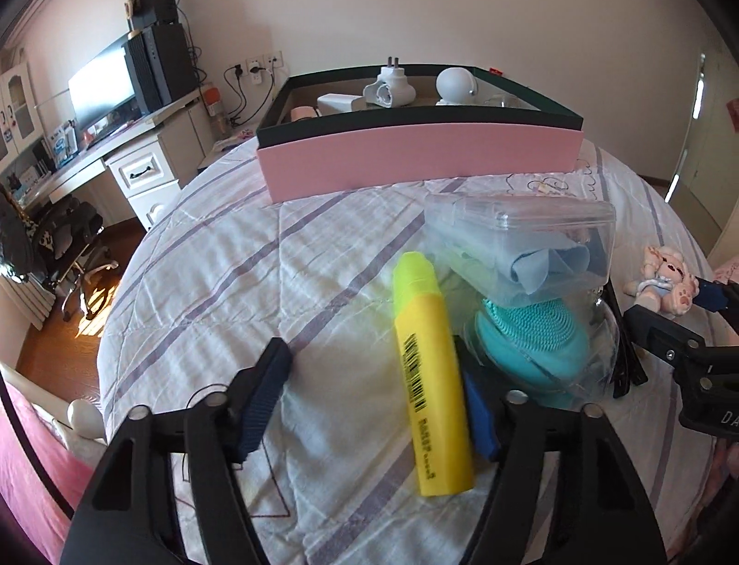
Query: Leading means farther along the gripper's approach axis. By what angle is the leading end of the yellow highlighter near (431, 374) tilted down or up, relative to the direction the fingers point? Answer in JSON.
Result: {"direction": "up", "degrees": 40}
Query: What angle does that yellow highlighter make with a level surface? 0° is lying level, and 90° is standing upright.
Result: 7 degrees.
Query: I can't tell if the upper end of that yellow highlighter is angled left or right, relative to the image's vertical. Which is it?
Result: Left.
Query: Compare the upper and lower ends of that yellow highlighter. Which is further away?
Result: Upper.
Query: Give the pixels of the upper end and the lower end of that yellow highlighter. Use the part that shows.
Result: (408, 252) and (447, 495)
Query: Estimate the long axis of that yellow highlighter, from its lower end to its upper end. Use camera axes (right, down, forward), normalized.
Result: (-0.09, -0.85, 0.52)
